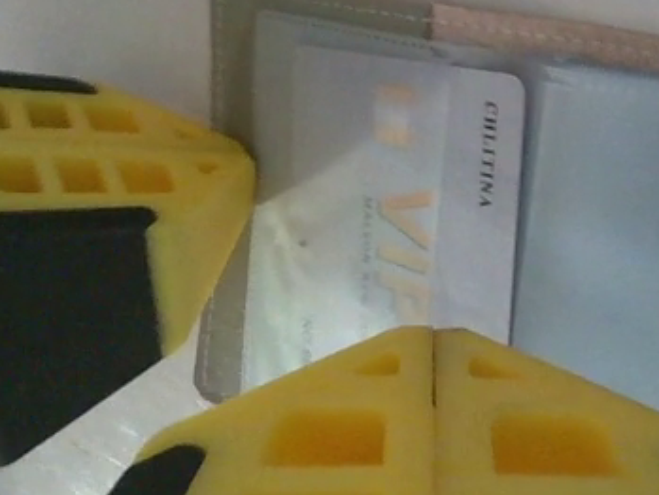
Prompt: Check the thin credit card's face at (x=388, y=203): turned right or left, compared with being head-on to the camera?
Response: Left.

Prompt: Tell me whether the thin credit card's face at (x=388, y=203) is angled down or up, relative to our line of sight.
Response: Down.

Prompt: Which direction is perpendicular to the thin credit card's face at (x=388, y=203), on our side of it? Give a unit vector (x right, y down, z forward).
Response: x=-0.64, y=0.30, z=-0.71

